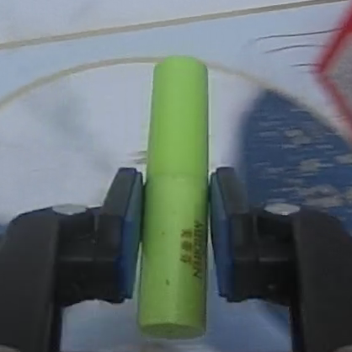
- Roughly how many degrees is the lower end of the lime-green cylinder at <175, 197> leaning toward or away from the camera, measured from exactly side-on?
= 29° toward the camera.
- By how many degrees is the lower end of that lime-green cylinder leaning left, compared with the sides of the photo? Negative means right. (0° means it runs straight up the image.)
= 2
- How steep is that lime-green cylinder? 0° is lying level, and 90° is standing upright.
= 0°.
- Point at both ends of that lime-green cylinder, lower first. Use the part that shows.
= <169, 337> and <180, 57>
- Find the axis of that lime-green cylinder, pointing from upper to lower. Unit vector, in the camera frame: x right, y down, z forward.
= [-0.03, 0.87, -0.49]
